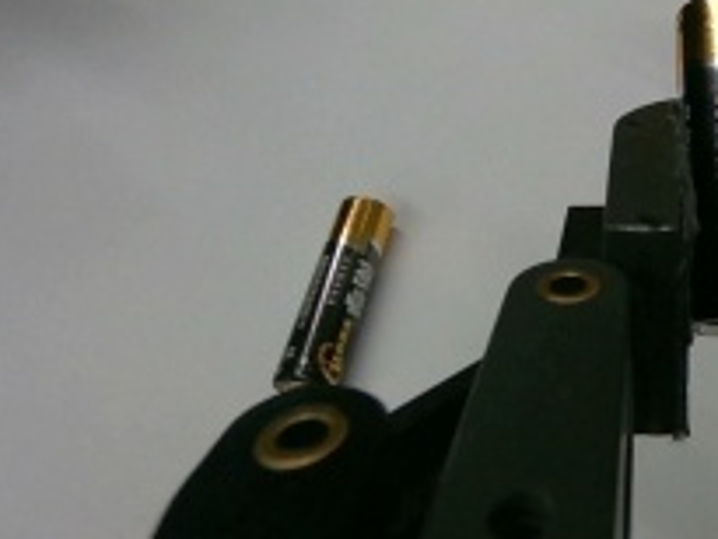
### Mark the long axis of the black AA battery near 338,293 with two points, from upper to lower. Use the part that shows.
373,200 and 301,395

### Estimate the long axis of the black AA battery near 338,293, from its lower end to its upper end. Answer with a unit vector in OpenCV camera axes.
(0.28, -0.90, 0.34)

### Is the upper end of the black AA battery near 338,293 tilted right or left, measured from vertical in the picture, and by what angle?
right by 20 deg

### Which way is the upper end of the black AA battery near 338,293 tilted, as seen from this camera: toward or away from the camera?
away from the camera

